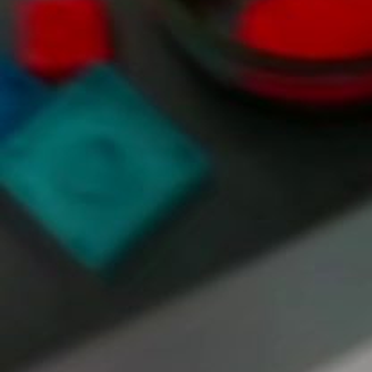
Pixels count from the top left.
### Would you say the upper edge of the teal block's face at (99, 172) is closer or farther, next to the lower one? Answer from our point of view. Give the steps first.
Normal (right, down, forward): [-0.12, -0.15, -0.98]
Result: farther

